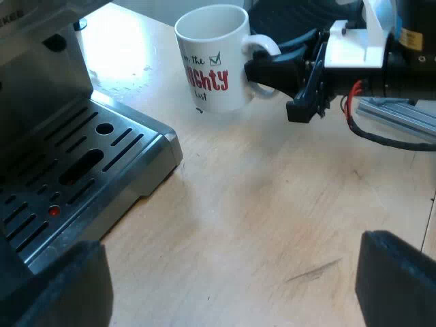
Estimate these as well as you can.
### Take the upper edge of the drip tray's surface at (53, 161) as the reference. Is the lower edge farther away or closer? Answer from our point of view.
Closer.

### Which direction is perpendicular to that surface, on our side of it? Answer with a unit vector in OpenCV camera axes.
[0.07, -0.67, -0.73]

